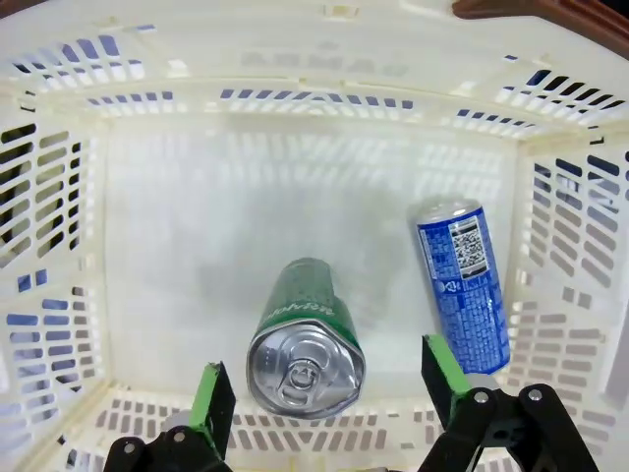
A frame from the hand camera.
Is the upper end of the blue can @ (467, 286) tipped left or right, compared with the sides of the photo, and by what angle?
13 degrees left
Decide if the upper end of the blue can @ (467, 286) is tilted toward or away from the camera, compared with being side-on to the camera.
toward
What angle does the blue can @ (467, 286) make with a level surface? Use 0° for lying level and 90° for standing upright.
2 degrees
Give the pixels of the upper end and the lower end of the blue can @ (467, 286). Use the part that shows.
(444, 198) and (484, 375)
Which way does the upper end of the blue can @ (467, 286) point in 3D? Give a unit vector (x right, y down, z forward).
[-0.31, -0.95, -0.07]
